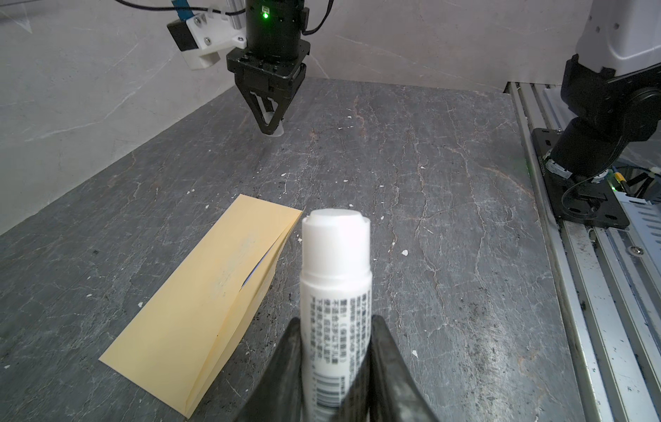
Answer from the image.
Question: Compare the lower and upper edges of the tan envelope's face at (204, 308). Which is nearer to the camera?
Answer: lower

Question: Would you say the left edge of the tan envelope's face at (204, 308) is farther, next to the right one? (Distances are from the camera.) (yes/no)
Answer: yes

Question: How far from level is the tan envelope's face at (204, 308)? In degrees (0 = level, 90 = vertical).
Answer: 0 degrees

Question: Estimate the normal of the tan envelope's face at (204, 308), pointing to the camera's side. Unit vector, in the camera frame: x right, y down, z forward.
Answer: (-0.09, -0.67, -0.74)

